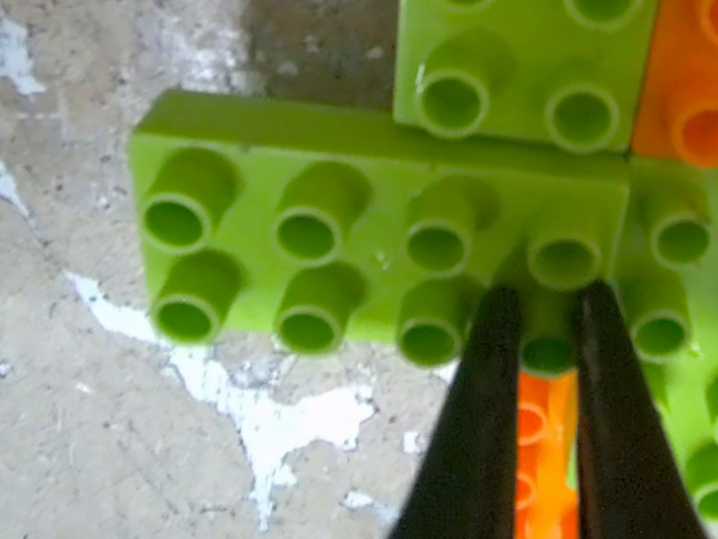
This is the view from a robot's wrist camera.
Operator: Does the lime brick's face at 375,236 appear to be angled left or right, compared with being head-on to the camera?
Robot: Left.
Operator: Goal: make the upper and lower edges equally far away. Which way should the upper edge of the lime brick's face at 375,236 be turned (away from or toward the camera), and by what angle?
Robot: Turn it 40° away from the camera.
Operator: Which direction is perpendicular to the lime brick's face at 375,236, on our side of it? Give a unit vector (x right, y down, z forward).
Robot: (-0.20, 0.66, -0.72)
